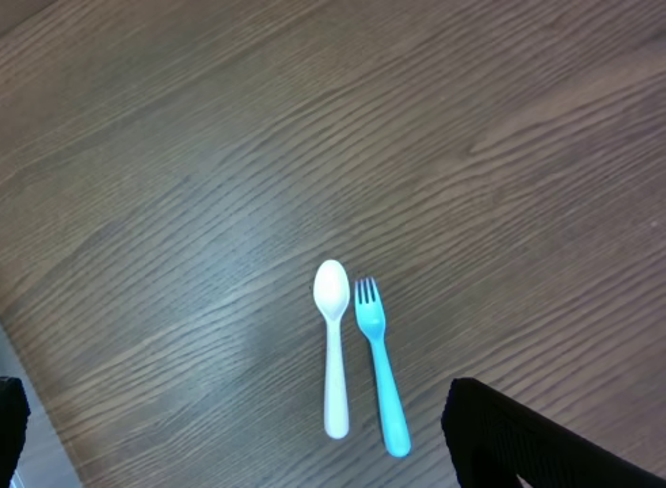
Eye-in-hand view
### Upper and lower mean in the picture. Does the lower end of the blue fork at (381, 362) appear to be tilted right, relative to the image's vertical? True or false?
true

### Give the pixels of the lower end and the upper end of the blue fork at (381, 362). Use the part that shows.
(401, 456) and (363, 278)

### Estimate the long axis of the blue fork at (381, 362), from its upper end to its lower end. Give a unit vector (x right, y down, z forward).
x=0.19, y=0.97, z=-0.15

